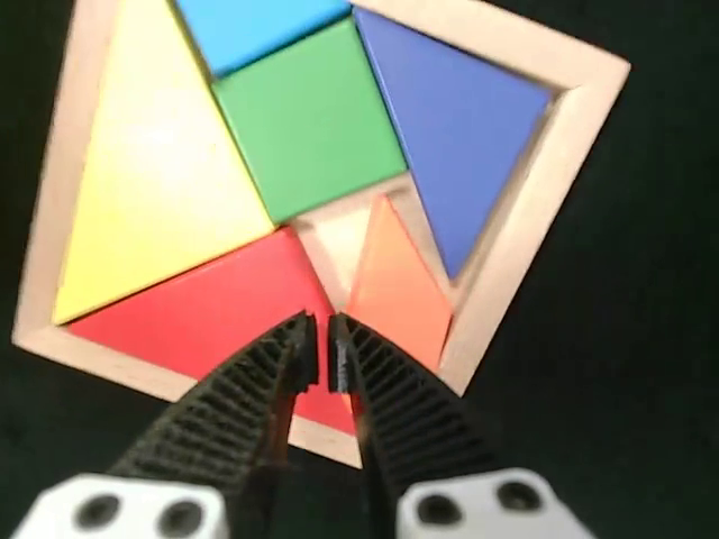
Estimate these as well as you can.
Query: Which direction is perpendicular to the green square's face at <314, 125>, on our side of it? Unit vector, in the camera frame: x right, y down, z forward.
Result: (-0.05, 0.31, -0.95)
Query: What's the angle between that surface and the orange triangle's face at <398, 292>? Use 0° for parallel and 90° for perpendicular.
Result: 1 deg
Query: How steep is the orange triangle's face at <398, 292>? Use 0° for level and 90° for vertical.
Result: 2 deg
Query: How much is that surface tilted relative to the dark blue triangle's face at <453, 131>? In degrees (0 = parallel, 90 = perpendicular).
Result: 1 deg
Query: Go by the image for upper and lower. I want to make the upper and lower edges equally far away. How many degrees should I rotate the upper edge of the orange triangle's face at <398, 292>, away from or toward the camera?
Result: Turn it away from the camera by 20 deg
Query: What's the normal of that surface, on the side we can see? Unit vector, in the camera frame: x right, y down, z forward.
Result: (-0.06, 0.31, -0.95)
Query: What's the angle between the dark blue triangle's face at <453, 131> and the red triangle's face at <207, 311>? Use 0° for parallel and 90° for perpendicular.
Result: 1 deg
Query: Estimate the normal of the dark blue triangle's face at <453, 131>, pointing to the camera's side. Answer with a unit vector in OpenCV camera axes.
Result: (-0.06, 0.32, -0.94)
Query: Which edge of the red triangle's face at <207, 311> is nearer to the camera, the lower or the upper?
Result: The upper edge
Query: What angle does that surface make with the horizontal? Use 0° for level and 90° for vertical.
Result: 1 deg
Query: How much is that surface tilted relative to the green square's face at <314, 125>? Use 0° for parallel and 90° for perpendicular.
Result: 1 deg
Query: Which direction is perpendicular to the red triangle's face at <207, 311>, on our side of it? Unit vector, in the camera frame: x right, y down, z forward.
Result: (-0.05, 0.32, -0.94)
